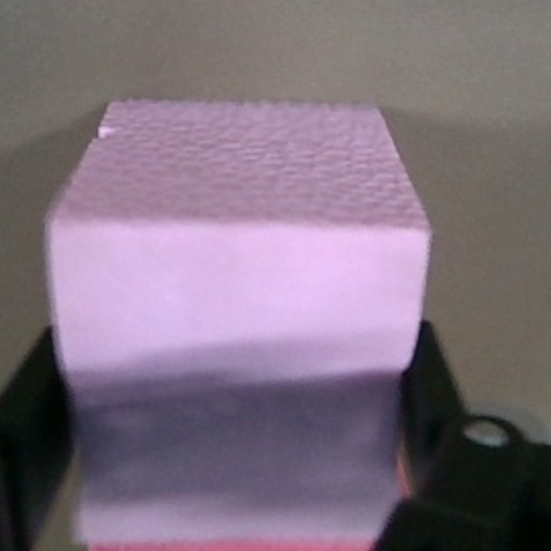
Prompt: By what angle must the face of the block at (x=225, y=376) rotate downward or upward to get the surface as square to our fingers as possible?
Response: Turn it 11 degrees up

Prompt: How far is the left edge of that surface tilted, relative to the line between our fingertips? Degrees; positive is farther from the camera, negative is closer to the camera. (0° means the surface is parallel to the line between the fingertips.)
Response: -2

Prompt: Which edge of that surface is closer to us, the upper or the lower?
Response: Upper

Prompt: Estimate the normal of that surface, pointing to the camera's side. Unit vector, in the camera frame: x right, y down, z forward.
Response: x=0.03, y=0.54, z=-0.84

